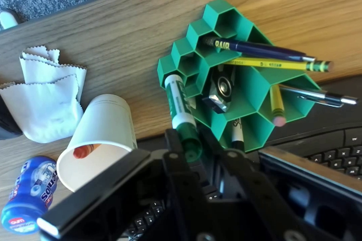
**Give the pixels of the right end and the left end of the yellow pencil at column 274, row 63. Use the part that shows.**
column 333, row 67 and column 224, row 60

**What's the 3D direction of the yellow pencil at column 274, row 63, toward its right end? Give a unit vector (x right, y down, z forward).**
x=0.53, y=0.26, z=-0.81

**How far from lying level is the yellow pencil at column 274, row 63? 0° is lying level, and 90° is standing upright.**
60 degrees.

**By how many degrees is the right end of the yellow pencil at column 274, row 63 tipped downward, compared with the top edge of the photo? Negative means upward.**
4

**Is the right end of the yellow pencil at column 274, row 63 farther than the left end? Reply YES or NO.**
NO

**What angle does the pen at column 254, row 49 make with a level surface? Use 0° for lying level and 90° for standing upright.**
58 degrees.

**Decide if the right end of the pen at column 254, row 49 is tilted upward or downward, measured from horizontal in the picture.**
Downward.

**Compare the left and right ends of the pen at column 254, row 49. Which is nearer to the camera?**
The right end.

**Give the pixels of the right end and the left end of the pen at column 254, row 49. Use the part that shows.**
column 314, row 60 and column 202, row 38

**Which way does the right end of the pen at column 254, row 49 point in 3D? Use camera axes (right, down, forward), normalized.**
x=0.64, y=0.39, z=-0.66

